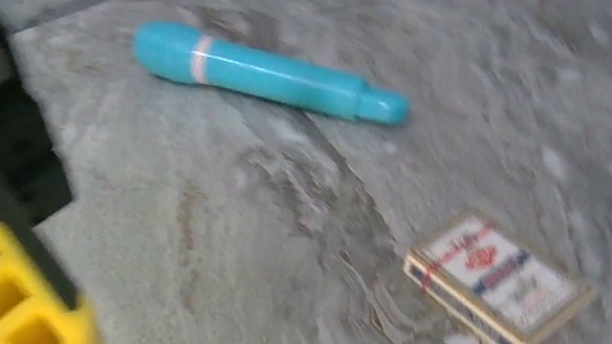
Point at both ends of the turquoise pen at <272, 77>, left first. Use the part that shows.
<134, 41> and <408, 113>

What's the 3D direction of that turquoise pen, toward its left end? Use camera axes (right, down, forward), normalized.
[-0.93, -0.29, 0.23]

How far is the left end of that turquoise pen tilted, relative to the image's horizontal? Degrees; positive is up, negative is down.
15

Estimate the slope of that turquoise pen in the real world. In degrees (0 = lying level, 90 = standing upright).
3°

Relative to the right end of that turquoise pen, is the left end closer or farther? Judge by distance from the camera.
farther

